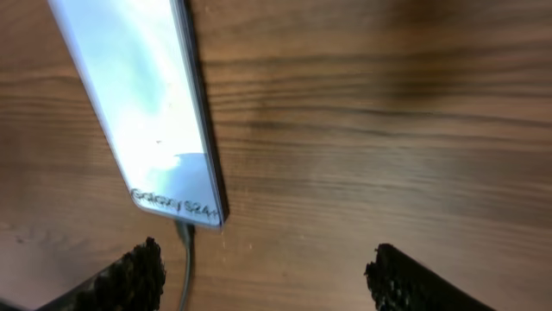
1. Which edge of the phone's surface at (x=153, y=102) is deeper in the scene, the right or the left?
the left edge
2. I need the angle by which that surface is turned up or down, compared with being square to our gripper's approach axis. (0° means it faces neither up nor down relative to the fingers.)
down by 8°
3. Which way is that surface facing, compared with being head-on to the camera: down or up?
down
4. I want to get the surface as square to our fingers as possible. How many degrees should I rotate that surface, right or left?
turn it right by 21°
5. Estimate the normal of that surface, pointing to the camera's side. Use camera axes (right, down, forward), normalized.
x=-0.35, y=0.50, z=-0.79
